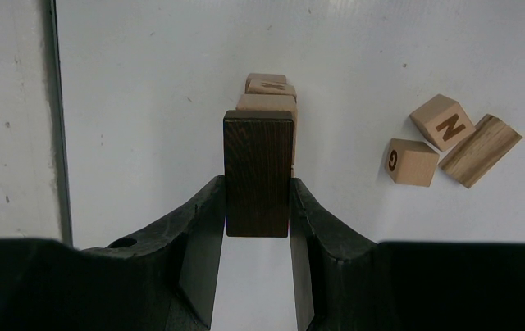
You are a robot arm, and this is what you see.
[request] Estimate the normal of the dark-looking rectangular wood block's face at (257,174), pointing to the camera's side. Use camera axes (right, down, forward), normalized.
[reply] x=-0.05, y=0.41, z=-0.91
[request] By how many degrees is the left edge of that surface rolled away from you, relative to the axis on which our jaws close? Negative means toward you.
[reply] 1
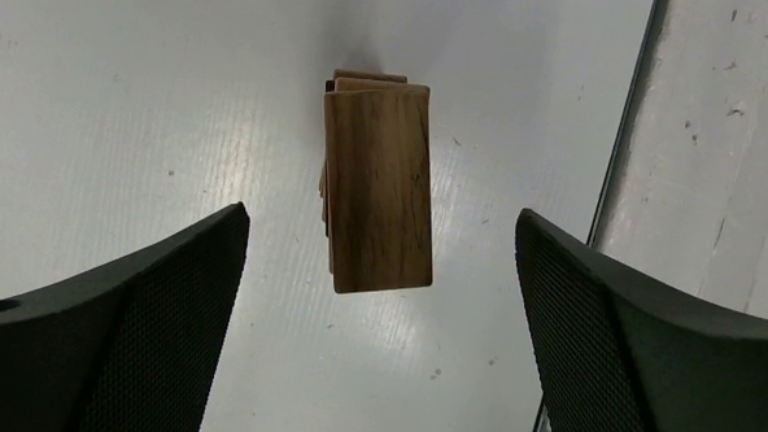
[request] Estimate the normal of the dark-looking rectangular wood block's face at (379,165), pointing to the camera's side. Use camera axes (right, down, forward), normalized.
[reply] x=0.16, y=0.24, z=-0.96
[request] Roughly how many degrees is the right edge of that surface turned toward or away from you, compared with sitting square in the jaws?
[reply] 11 degrees away
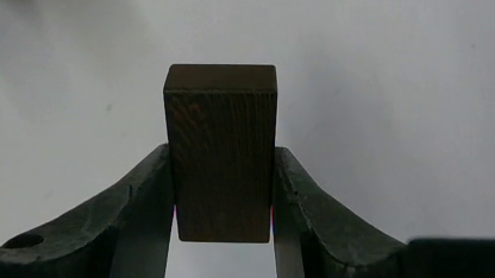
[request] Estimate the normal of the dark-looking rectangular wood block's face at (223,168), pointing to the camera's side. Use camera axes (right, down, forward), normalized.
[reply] x=0.00, y=0.62, z=-0.79
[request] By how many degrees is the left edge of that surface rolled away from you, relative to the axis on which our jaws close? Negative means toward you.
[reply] 0
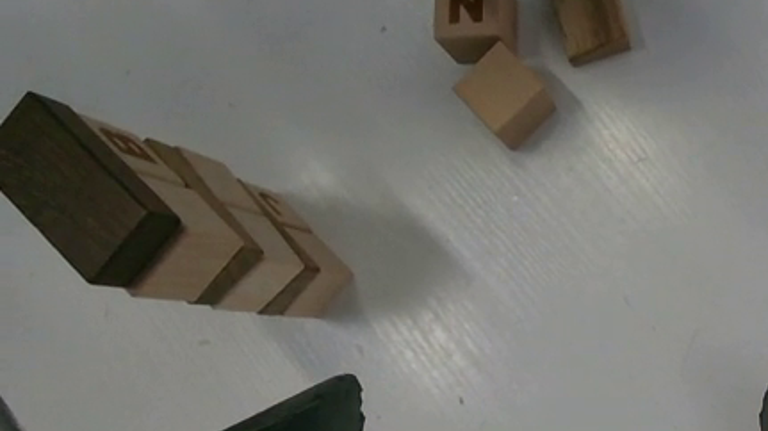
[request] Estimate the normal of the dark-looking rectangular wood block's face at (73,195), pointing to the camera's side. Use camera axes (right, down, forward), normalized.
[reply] x=-0.39, y=-0.18, z=-0.90
